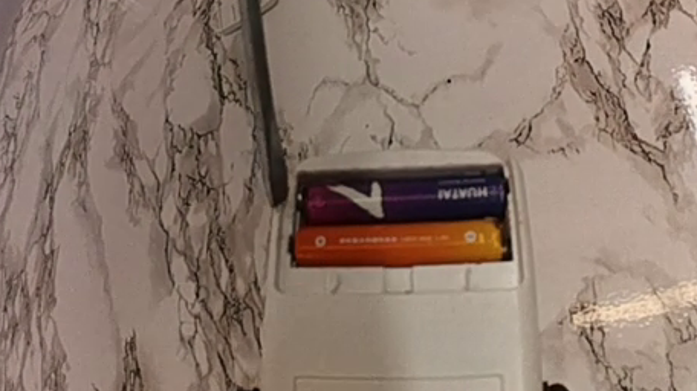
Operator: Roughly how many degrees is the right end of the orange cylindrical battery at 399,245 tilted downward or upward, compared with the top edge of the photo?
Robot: upward by 2°
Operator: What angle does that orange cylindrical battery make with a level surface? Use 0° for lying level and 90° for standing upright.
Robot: 14°
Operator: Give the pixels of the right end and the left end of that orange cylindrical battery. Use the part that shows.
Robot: 503,241 and 295,247
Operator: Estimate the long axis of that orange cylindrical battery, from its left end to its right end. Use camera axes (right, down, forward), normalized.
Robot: x=0.98, y=-0.04, z=-0.19
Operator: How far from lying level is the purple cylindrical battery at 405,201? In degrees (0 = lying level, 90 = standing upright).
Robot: 16°
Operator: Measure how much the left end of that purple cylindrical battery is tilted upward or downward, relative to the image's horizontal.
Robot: downward by 3°
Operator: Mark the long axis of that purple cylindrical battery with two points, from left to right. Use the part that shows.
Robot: 303,205 and 507,195
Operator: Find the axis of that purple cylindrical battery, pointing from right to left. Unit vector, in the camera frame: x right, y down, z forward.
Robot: x=-0.99, y=0.04, z=0.16
